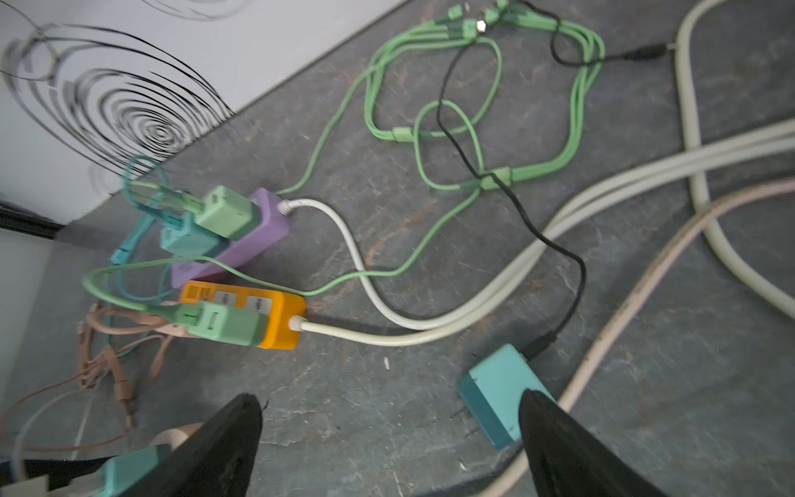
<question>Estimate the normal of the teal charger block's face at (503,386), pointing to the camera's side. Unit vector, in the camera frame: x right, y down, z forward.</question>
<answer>(-0.33, -0.32, -0.89)</answer>
